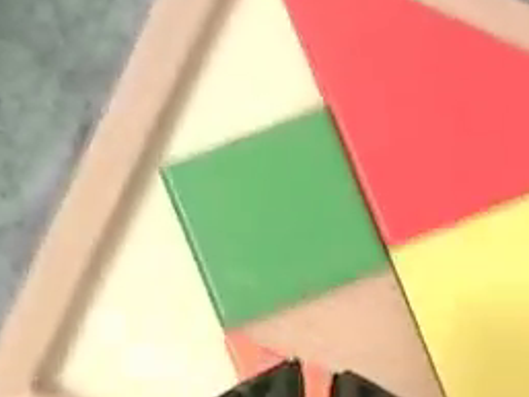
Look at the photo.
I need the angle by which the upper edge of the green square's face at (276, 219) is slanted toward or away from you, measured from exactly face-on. 6 degrees away
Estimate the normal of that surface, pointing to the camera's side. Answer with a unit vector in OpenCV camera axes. x=-0.02, y=-0.12, z=-0.99
